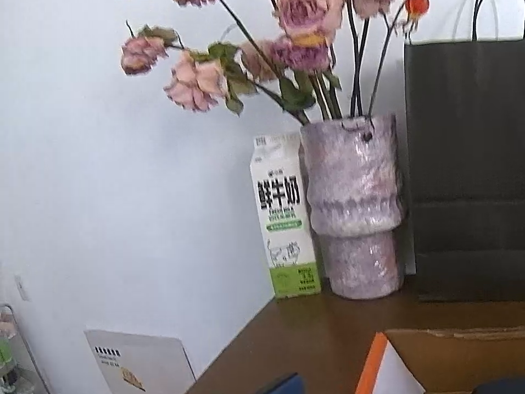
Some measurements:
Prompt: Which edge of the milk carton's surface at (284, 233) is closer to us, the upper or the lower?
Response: upper

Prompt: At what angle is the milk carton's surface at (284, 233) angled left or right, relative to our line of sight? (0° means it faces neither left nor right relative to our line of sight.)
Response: 13 degrees left

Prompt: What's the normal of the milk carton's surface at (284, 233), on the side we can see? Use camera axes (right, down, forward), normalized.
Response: (-0.27, 0.17, -0.95)

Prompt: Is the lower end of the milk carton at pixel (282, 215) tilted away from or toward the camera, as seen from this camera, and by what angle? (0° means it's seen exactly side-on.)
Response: 9 degrees away

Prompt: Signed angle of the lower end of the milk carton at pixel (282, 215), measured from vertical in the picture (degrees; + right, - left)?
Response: 11

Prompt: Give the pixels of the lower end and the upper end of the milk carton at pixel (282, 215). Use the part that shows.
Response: (300, 296) and (268, 134)

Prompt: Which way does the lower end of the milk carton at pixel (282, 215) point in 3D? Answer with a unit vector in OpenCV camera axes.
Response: (0.20, 0.97, 0.10)

